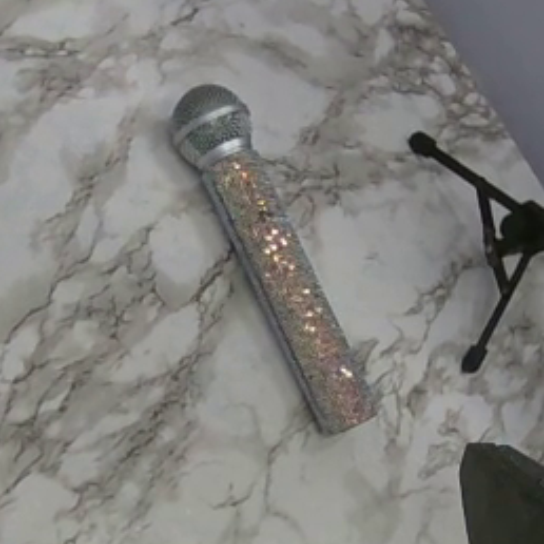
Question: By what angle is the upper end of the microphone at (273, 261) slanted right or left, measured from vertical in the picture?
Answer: left by 25°

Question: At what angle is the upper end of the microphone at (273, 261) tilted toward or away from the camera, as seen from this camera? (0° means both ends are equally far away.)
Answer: away by 4°

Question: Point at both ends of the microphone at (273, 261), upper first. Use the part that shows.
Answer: (191, 89) and (351, 427)

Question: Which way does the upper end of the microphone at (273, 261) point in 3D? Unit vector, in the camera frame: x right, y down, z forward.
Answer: x=-0.43, y=-0.90, z=0.06

